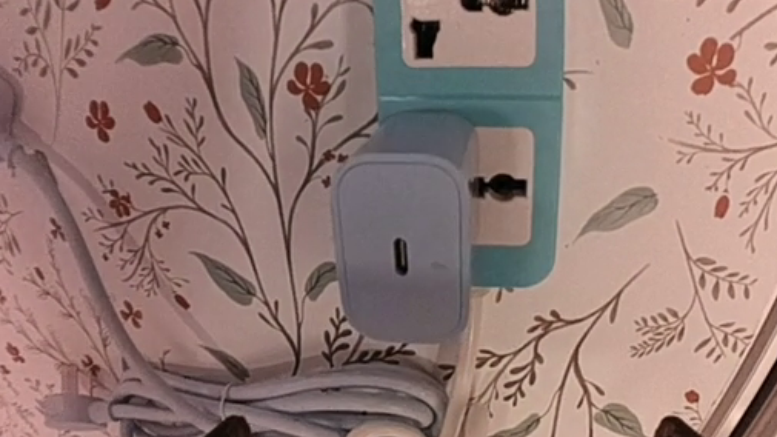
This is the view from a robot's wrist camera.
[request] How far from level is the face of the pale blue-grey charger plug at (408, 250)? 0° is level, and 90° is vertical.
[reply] 1°.
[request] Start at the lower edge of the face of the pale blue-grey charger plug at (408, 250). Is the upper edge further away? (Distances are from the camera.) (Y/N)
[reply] N
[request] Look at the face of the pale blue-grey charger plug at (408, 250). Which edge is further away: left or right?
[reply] The left edge.
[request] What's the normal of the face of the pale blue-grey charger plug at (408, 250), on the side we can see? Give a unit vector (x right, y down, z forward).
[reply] (-0.19, 0.39, -0.90)
